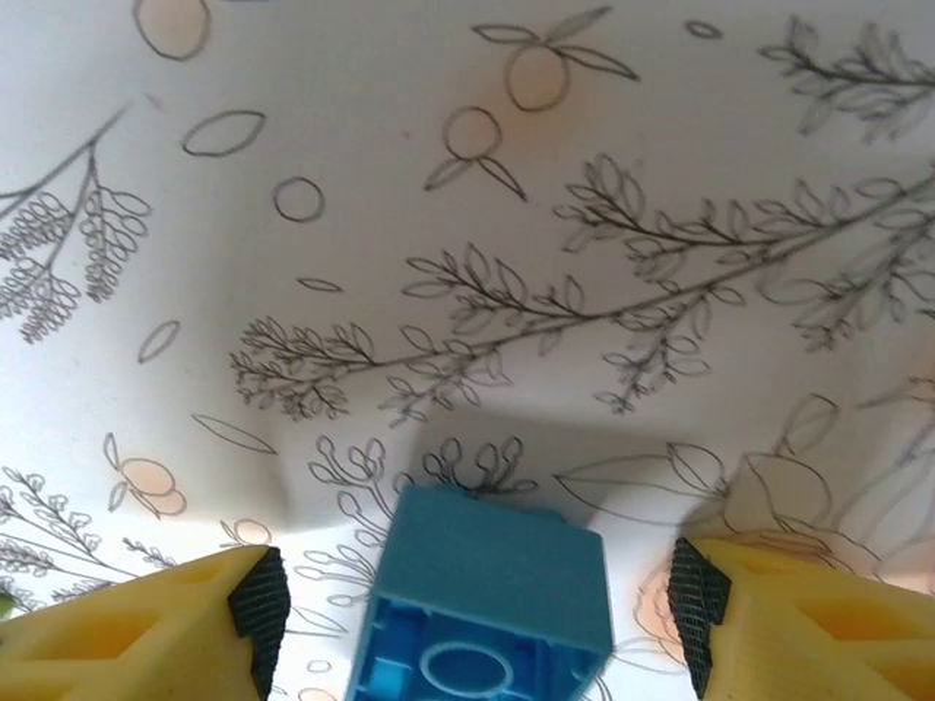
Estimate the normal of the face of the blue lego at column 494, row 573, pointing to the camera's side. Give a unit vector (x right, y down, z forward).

x=0.17, y=-0.85, z=-0.49

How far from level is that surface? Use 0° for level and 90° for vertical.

88°

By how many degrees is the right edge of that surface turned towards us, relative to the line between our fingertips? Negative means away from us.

-11

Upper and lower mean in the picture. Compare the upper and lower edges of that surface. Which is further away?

upper

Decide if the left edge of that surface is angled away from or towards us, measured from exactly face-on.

towards

